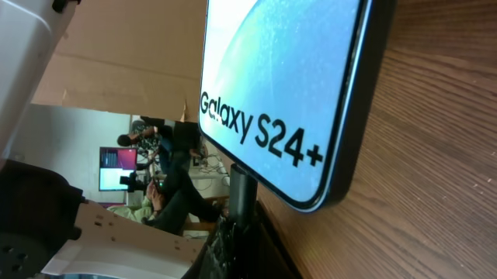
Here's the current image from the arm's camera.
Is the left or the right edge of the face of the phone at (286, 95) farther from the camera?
Left.
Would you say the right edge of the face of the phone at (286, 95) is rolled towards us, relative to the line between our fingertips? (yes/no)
Yes.
